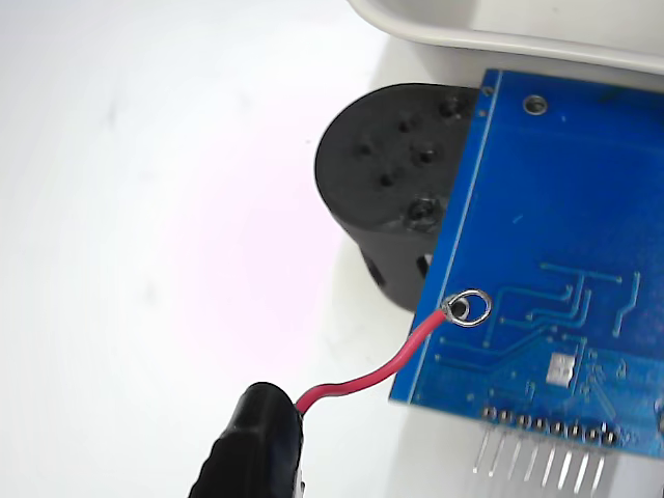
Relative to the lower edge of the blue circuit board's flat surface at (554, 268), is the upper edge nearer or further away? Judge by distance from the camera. further away
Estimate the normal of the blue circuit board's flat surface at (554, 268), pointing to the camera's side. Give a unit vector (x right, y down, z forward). [-0.28, -0.43, -0.86]
